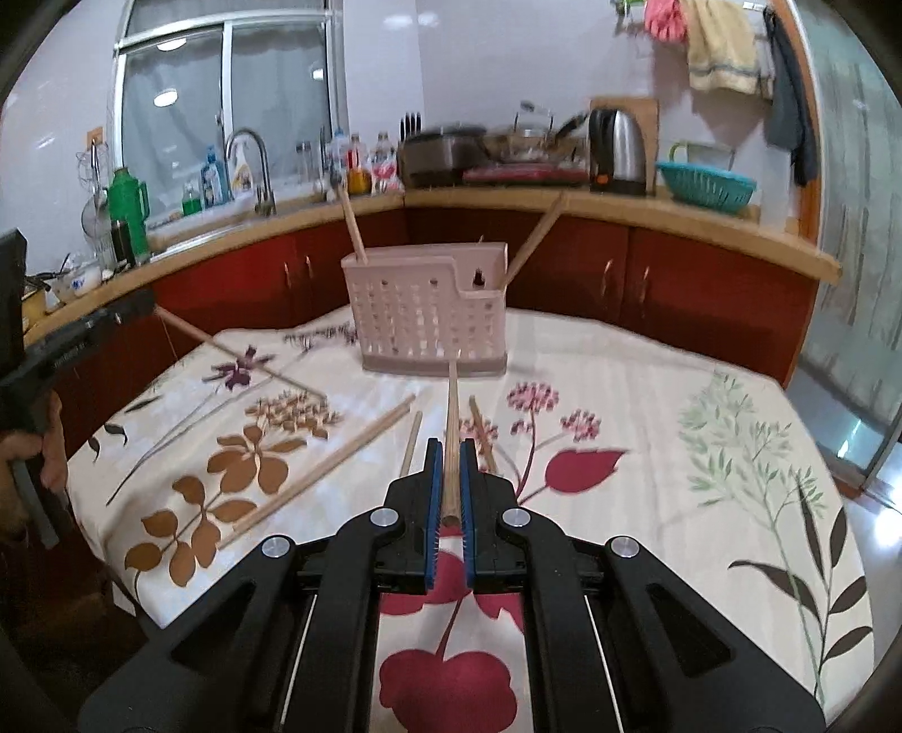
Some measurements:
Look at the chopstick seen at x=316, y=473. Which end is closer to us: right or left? The left end.
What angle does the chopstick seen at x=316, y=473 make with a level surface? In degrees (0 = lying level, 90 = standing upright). 0°.
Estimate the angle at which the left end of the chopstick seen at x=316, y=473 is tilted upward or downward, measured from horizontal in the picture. Downward by 36°.
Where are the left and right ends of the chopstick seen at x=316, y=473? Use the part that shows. x=217, y=546 and x=417, y=399
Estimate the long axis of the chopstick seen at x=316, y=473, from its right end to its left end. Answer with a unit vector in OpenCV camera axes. (-0.62, 0.45, -0.64)
